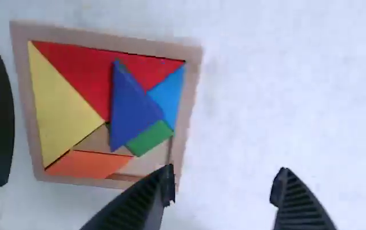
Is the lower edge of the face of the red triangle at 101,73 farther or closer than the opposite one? Farther
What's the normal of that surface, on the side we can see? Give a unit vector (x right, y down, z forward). x=-0.03, y=0.42, z=-0.91
